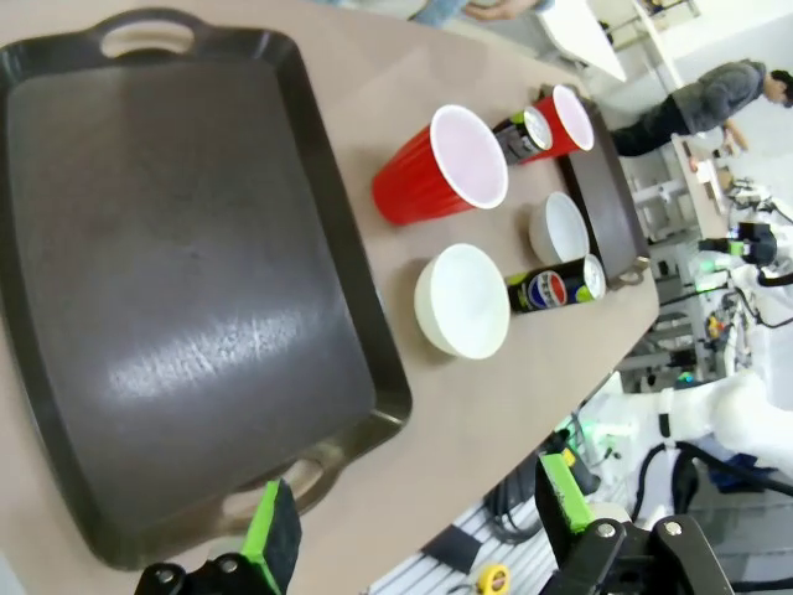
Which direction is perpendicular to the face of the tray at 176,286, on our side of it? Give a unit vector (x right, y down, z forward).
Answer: [0.64, -0.19, -0.75]
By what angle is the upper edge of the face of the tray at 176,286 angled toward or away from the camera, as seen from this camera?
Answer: 12° away.
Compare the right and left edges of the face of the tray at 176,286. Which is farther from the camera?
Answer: Right.
